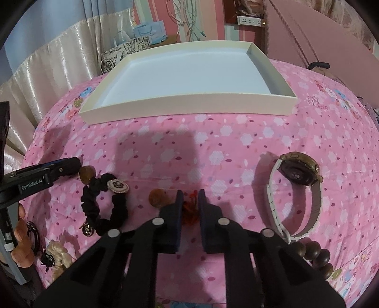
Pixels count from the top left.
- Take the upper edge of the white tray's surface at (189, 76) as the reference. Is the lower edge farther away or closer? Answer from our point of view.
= closer
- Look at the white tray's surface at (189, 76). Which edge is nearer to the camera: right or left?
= right
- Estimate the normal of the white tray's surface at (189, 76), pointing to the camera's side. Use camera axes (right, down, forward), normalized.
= (-0.14, -0.49, -0.86)
